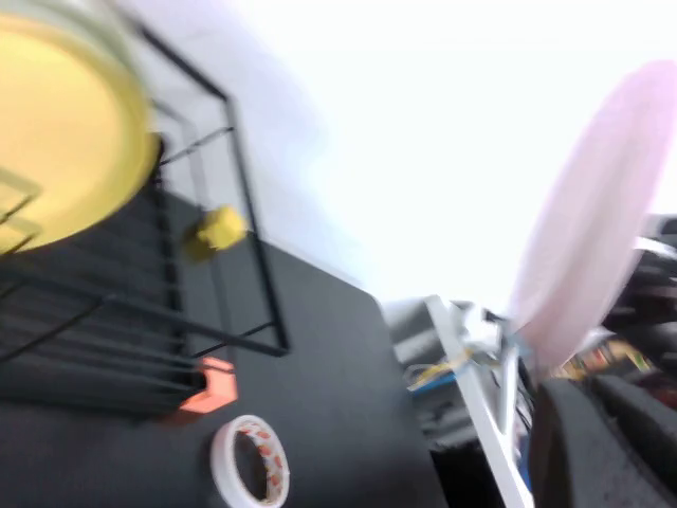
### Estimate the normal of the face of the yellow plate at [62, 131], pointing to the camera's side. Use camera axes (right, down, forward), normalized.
x=0.32, y=0.81, z=-0.50

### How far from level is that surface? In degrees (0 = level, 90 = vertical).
88 degrees

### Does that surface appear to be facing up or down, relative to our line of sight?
down

